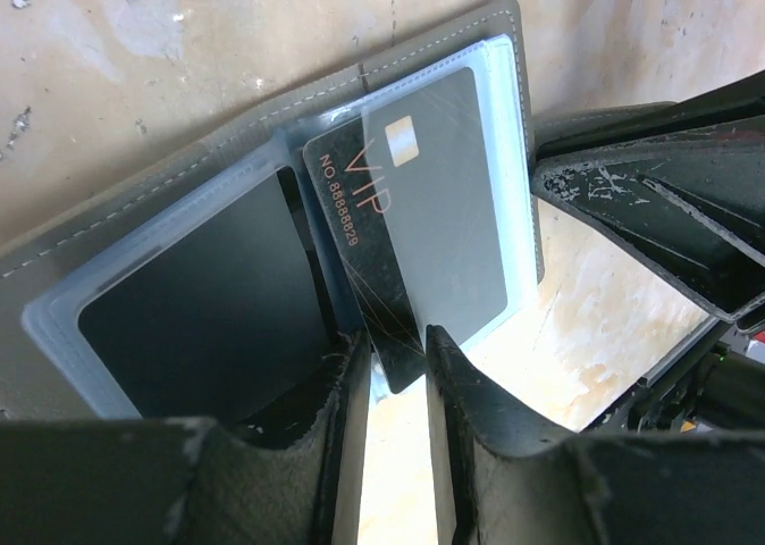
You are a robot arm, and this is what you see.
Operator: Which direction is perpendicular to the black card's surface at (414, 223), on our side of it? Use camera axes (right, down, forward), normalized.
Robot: (0.59, 0.31, -0.75)
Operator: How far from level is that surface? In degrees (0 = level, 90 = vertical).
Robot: 2 degrees.
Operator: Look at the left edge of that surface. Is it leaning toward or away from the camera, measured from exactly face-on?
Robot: Toward.
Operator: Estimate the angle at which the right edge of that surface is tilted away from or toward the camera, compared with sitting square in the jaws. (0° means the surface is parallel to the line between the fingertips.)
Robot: Away by 38 degrees.
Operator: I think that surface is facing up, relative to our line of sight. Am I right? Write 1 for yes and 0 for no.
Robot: 0
